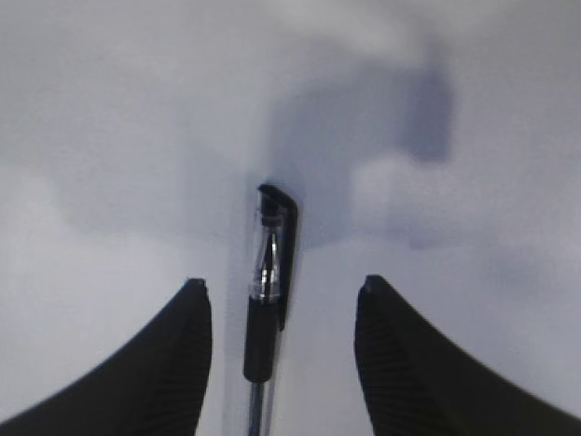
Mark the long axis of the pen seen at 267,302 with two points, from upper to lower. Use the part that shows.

282,186 and 250,435

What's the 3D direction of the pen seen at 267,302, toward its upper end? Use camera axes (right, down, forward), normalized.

x=0.13, y=-0.92, z=-0.37

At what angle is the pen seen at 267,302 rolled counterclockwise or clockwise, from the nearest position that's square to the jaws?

Clockwise by 7°.

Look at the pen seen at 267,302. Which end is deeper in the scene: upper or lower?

The lower end.

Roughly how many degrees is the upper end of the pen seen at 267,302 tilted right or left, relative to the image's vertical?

Right by 7°.

